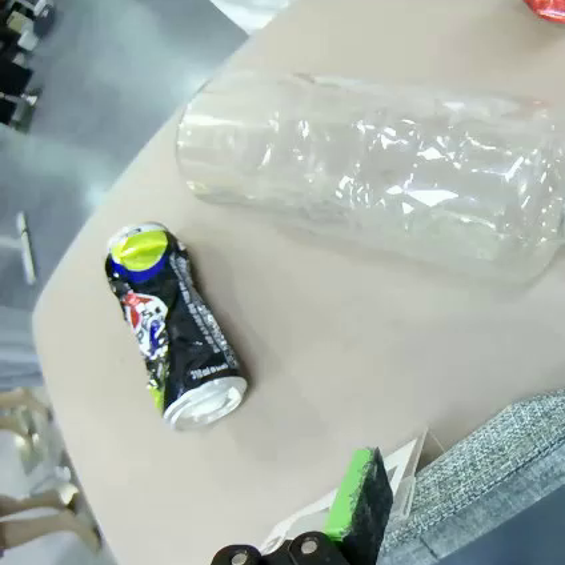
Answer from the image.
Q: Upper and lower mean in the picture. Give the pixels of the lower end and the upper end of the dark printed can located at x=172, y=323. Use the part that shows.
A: x=216, y=419 and x=135, y=223
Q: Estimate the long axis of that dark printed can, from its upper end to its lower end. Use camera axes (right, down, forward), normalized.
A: x=0.44, y=0.75, z=-0.49
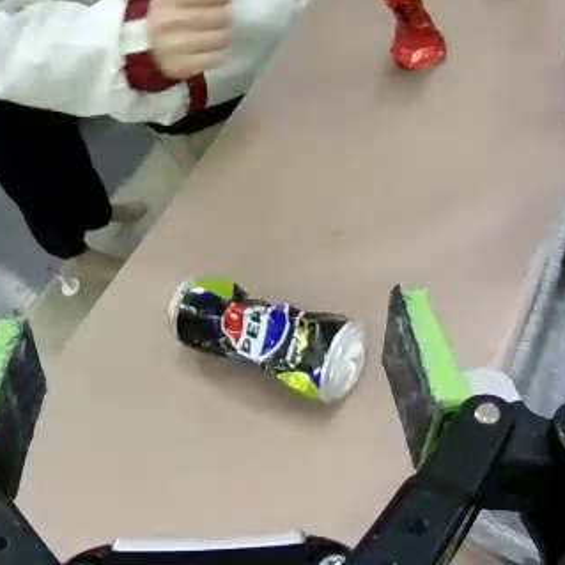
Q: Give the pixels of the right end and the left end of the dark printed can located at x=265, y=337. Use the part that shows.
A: x=360, y=375 and x=172, y=298
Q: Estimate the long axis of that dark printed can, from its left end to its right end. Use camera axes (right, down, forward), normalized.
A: x=0.83, y=0.29, z=-0.47
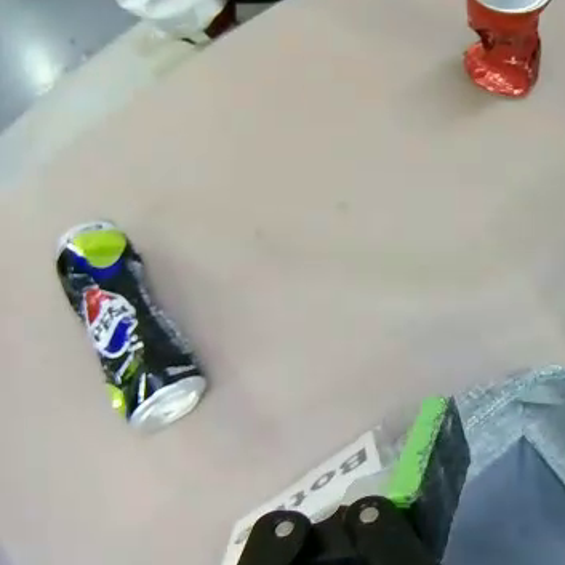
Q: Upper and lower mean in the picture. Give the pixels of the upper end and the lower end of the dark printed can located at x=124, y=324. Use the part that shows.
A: x=82, y=224 and x=175, y=421
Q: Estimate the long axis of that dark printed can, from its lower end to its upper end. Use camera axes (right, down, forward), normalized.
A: x=-0.51, y=-0.79, z=0.35
